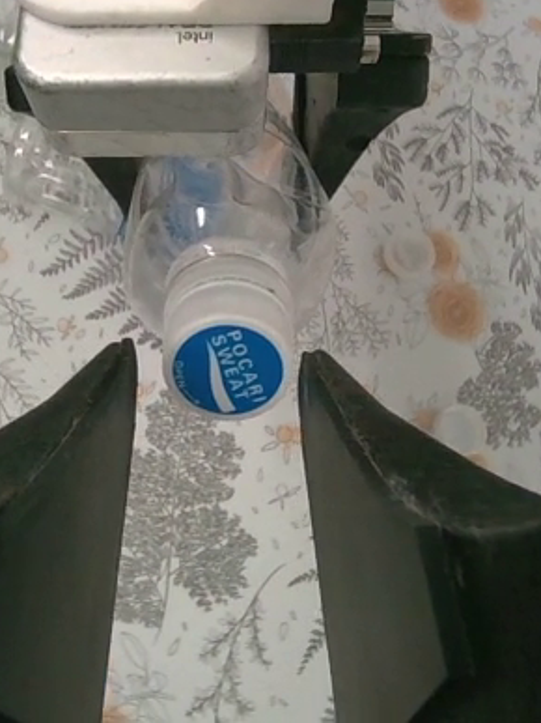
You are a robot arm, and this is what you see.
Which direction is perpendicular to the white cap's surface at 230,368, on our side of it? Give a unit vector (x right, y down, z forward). [0.09, 0.55, -0.83]
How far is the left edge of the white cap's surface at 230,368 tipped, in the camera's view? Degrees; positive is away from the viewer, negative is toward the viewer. -3
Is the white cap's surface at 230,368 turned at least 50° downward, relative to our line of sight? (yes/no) no
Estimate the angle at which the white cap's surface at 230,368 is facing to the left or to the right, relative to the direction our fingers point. right by 3°
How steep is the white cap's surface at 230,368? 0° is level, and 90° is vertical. 48°
